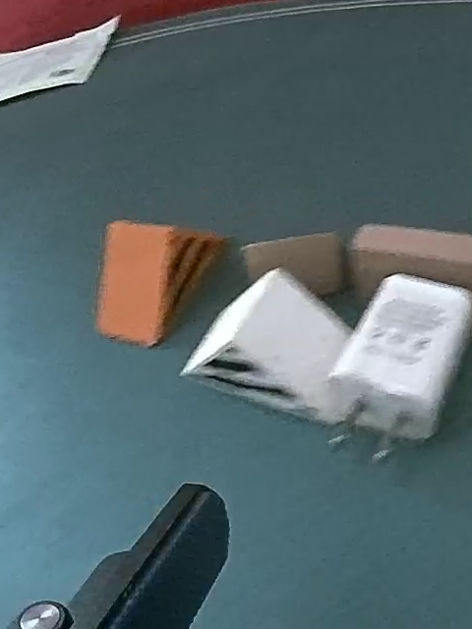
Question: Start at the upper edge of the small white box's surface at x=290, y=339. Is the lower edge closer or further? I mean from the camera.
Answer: Closer.

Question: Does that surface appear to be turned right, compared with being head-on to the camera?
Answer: Yep.

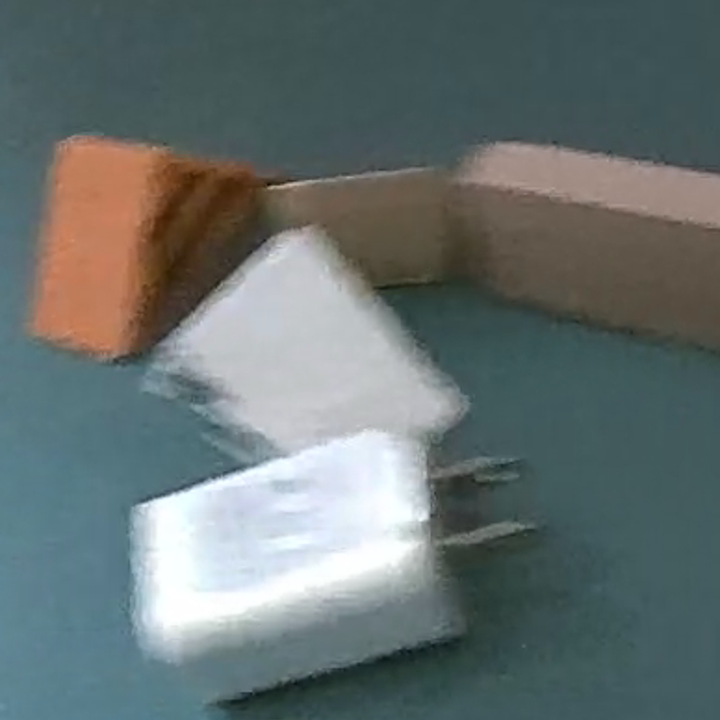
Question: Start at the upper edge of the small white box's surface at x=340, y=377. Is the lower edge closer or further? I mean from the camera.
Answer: Closer.

